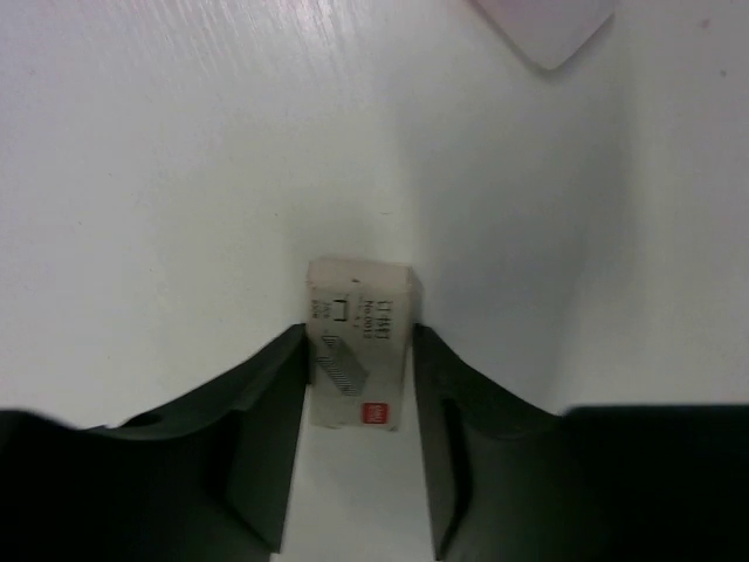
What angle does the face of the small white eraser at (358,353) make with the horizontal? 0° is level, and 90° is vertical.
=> 3 degrees.
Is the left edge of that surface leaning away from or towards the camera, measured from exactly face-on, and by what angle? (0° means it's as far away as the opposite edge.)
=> Away by 4 degrees.
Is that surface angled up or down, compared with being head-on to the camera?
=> Down.
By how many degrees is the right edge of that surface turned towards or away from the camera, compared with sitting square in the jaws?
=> Towards by 2 degrees.
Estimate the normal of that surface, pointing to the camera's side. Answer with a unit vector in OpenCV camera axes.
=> x=-0.03, y=0.40, z=-0.91
